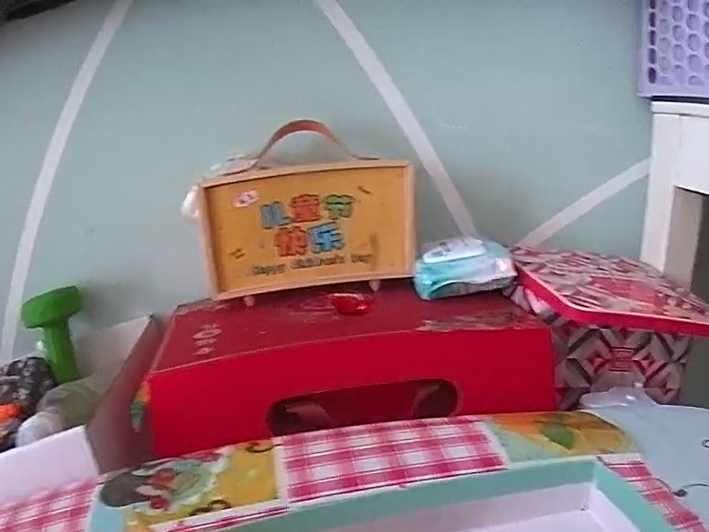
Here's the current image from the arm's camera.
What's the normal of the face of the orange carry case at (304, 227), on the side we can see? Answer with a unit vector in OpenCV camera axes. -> [0.15, 0.19, -0.97]
